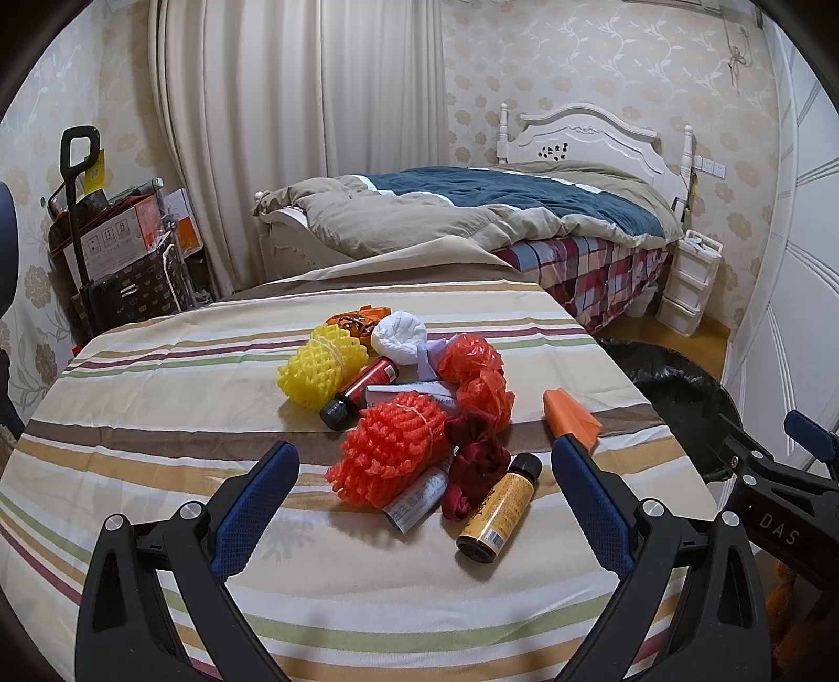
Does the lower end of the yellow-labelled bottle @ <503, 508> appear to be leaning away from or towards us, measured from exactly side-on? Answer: Towards.
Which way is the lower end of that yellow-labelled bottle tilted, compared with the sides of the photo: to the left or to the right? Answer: Left.
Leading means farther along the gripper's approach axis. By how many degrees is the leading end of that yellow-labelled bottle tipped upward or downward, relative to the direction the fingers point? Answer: Up by 19°.
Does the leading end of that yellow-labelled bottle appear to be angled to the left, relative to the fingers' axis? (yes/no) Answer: No.
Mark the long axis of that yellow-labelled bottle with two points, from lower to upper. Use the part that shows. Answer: <471, 559> and <533, 455>
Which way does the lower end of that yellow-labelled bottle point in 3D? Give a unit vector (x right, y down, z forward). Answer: [-0.58, 0.42, -0.69]
